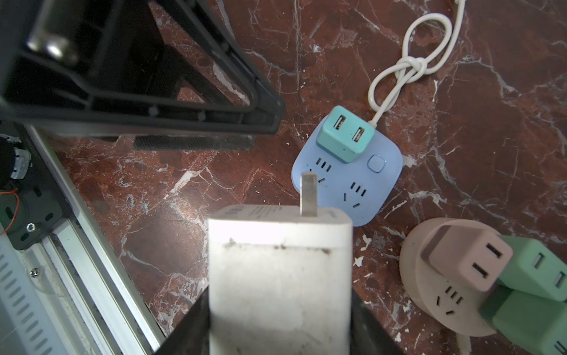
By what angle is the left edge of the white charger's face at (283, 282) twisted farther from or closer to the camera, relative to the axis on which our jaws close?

8° farther

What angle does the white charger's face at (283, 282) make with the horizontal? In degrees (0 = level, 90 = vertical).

12°

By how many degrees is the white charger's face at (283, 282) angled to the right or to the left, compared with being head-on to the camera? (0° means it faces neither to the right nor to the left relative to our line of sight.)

7° left

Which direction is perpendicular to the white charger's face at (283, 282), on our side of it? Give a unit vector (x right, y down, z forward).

x=-0.10, y=0.05, z=-0.99

